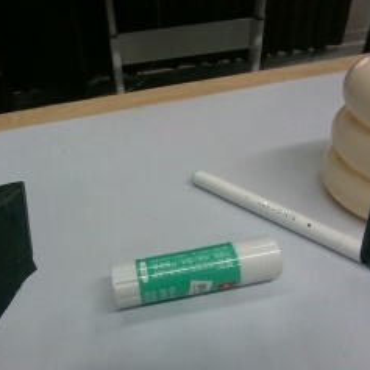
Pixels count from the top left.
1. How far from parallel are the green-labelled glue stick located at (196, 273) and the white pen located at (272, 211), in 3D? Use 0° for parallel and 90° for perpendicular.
52 deg
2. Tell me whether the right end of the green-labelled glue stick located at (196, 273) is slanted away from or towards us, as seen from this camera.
away from us
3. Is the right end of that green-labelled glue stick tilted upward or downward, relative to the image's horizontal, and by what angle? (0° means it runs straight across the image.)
upward by 11 deg
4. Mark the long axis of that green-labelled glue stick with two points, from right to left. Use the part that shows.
(282, 257) and (112, 289)
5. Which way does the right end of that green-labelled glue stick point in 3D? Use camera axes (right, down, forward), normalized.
[0.97, -0.15, 0.17]
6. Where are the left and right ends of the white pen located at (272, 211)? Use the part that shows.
(193, 175) and (363, 253)
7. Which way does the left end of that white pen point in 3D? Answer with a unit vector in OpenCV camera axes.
[-0.77, -0.38, 0.51]
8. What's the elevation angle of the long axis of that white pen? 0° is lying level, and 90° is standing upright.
0 deg
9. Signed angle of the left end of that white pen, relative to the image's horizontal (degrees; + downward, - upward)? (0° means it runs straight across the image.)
-25
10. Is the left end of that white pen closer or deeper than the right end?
deeper
